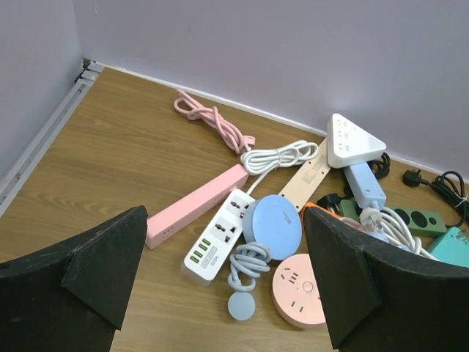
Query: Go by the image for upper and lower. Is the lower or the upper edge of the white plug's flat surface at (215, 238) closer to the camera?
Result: Lower
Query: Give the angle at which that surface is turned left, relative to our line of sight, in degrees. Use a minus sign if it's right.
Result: -14
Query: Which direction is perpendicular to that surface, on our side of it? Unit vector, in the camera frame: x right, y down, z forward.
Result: x=0.27, y=-0.56, z=-0.78
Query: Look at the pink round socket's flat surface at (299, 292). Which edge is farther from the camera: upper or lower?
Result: Upper
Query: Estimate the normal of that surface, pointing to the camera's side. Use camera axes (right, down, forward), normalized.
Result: x=-0.05, y=-0.62, z=-0.78
